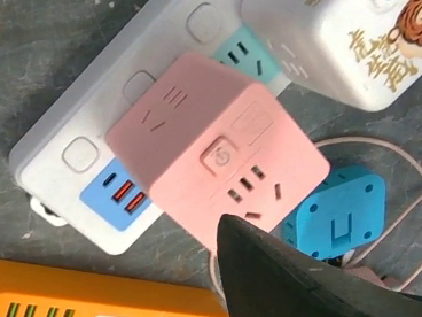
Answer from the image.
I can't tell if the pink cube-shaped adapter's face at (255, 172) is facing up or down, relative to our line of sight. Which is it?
down

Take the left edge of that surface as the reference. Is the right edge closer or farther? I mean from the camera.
farther

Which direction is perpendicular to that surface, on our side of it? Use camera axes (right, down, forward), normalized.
(0.46, 0.38, -0.80)

